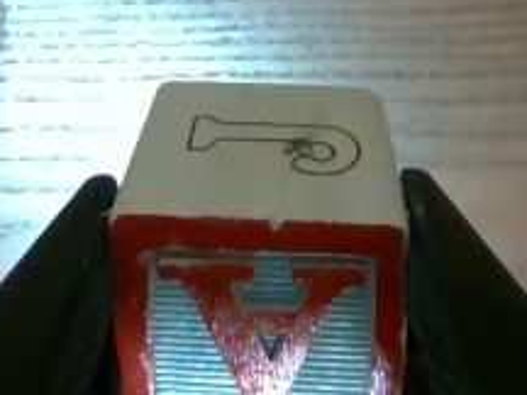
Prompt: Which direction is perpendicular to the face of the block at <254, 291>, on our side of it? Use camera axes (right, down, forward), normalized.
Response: x=-0.02, y=0.45, z=-0.89

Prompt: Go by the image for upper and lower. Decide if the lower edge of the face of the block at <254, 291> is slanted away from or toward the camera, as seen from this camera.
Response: Away from the camera

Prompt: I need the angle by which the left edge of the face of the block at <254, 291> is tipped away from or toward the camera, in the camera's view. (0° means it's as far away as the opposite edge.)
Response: 2 deg away from the camera

